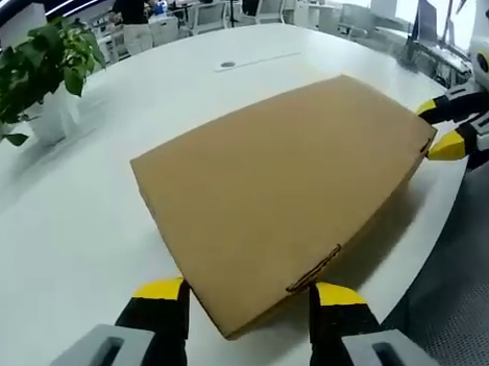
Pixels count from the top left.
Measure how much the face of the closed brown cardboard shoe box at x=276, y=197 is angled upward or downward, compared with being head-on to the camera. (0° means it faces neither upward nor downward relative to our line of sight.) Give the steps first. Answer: Normal (right, down, forward): [-0.05, -0.63, -0.77]
Result: 36 degrees up
